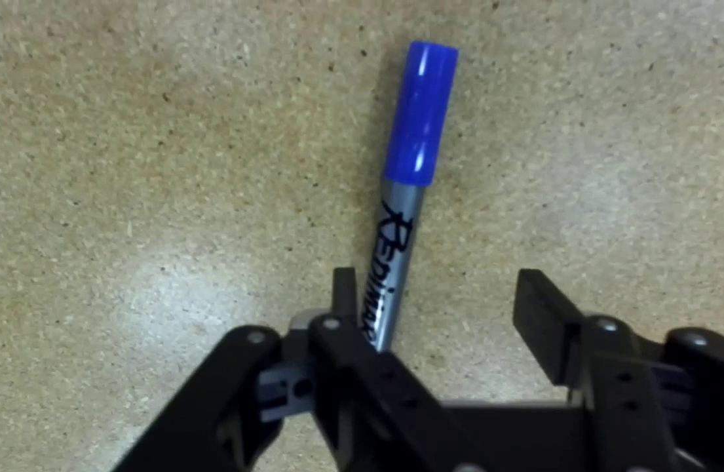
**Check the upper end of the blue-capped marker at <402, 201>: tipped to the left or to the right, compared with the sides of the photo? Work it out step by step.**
Ends: upper <436, 44>; lower <370, 348>
Result: to the right

